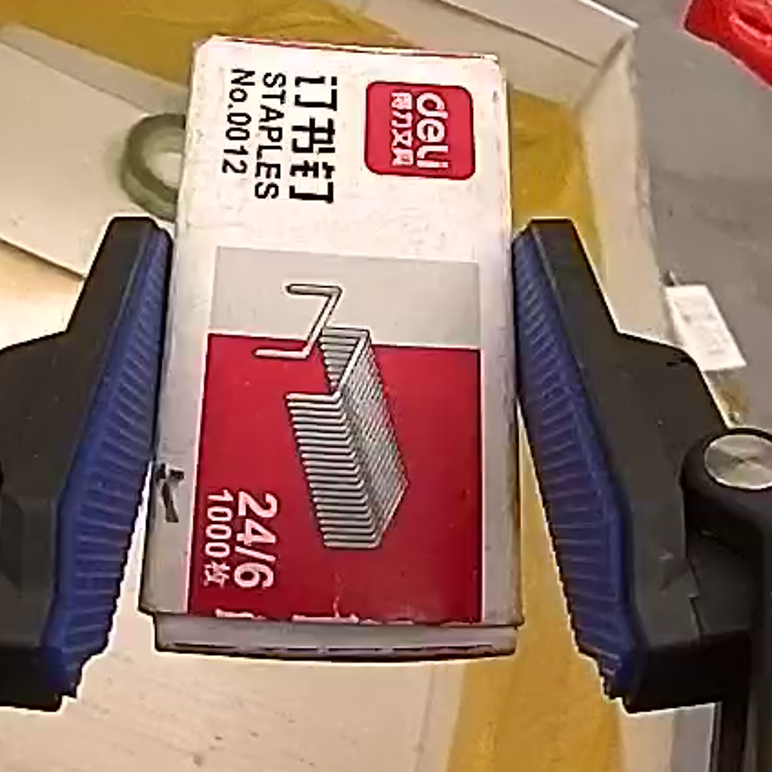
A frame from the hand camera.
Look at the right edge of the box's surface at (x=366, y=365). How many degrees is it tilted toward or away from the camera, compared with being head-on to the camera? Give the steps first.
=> Normal (right, down, forward): (0.14, -0.24, -0.96)
Result: Away by 7 degrees
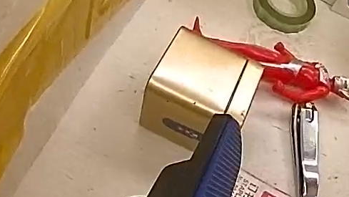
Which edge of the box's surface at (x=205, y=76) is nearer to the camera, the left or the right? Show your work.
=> Normal (right, down, forward): (0.17, -0.49, -0.86)
Result: Left
